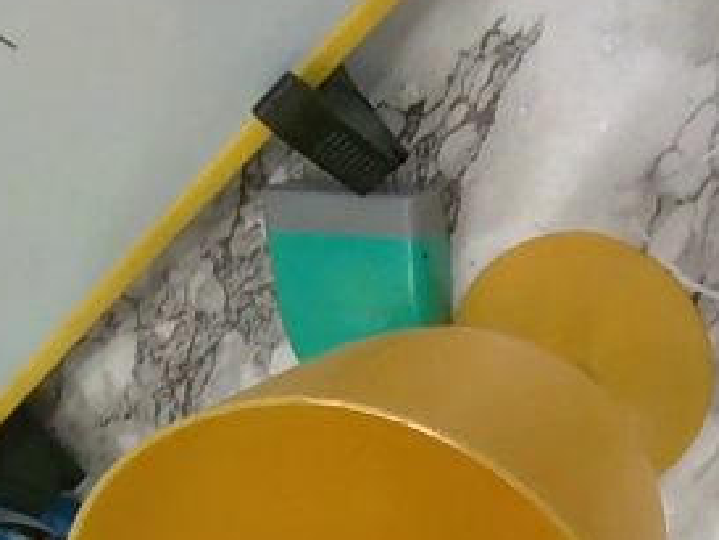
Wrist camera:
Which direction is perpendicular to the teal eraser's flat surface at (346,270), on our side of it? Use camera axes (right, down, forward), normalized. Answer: (-0.41, 0.22, -0.89)
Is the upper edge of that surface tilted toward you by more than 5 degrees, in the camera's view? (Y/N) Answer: Y
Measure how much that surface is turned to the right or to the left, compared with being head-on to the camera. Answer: 25 degrees to the left
